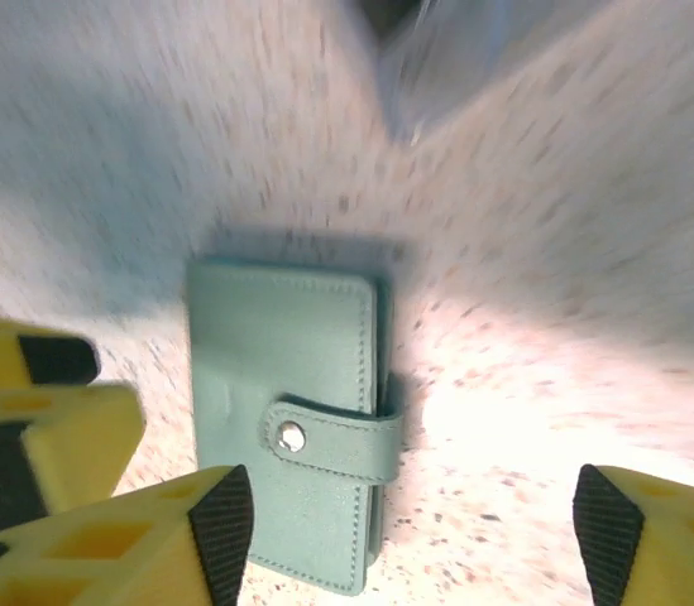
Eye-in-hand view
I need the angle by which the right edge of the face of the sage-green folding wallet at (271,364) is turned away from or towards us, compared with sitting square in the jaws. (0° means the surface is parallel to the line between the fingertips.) Towards us by 23 deg.
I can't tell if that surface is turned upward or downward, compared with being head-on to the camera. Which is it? Downward.
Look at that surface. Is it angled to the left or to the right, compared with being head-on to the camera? To the left.
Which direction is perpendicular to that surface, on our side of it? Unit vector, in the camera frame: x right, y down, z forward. x=-0.51, y=0.11, z=-0.86
